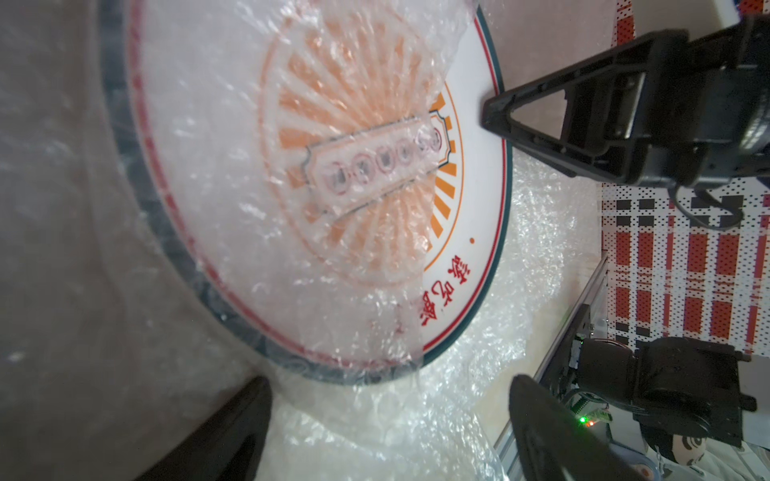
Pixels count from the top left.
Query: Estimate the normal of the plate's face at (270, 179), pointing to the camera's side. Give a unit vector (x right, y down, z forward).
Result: x=0.68, y=0.07, z=-0.73
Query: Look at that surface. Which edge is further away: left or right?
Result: the right edge
